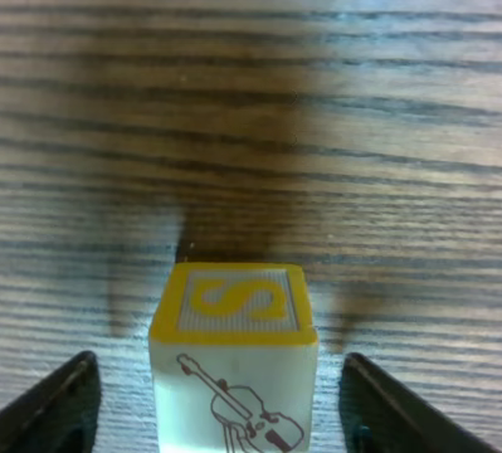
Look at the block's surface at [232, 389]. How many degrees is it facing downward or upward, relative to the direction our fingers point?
7° upward
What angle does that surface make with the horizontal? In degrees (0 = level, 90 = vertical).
5°
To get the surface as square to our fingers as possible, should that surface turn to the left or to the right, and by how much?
Turn it 3° to the right
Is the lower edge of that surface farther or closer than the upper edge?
Farther
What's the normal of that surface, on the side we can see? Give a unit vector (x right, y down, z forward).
x=0.02, y=0.30, z=-0.95
